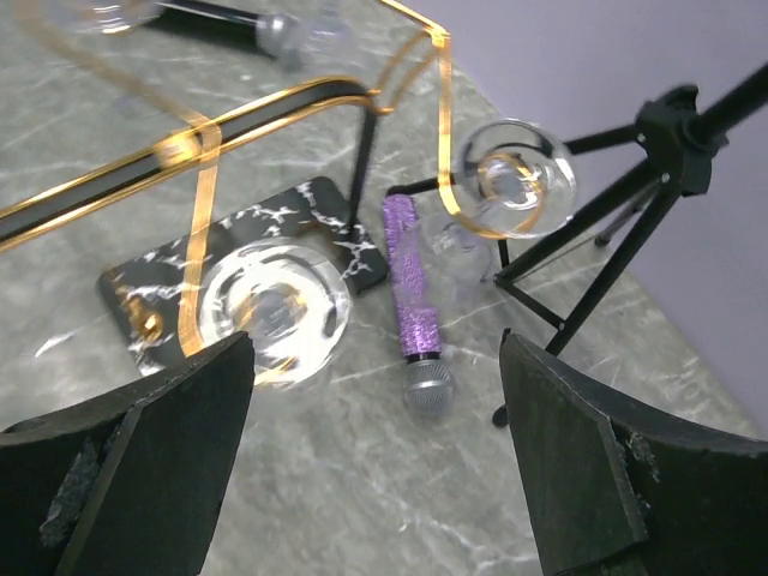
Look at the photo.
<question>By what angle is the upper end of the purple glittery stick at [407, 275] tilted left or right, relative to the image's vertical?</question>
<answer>11 degrees left</answer>
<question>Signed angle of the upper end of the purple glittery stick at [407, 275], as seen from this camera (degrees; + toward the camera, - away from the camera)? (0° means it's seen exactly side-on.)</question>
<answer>-22</answer>
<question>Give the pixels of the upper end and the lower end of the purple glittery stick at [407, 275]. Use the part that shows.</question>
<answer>[392, 196] and [422, 355]</answer>
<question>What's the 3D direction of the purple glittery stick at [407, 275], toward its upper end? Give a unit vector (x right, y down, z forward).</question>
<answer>x=-0.16, y=-0.92, z=0.34</answer>
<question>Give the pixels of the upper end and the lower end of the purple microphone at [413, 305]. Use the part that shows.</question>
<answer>[391, 195] and [434, 417]</answer>
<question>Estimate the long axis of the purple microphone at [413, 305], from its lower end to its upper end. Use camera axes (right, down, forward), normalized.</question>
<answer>x=-0.16, y=-0.91, z=0.37</answer>
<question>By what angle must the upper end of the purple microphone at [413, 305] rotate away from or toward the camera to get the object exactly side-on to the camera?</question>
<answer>Turn it 20 degrees toward the camera</answer>
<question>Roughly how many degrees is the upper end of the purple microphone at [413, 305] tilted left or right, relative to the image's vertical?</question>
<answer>11 degrees left</answer>
